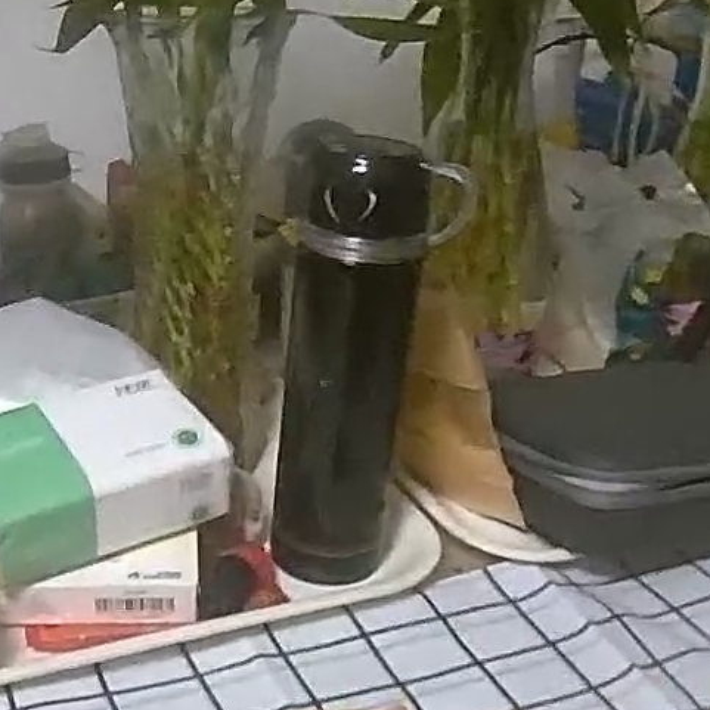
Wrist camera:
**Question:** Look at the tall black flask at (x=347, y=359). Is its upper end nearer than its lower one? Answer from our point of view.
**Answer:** yes

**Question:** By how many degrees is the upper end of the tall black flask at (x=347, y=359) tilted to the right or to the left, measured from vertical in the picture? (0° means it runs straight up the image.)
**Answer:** 8 degrees to the right

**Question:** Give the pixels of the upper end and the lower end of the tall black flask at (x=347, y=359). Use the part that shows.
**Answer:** (x=377, y=136) and (x=315, y=582)

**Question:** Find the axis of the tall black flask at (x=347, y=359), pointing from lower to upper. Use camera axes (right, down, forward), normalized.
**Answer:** x=0.13, y=-0.92, z=-0.38

